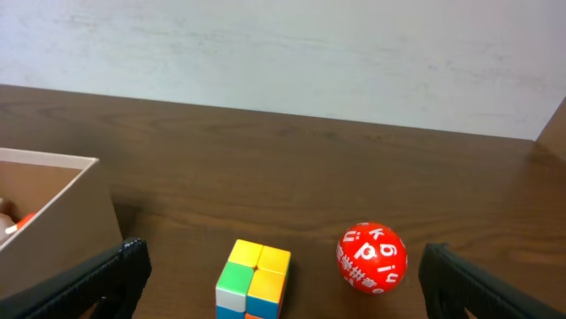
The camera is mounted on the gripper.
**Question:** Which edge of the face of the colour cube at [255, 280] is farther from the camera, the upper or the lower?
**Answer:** Upper

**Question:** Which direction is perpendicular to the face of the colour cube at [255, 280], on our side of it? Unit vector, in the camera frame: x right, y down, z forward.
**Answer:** x=0.08, y=-0.85, z=-0.51

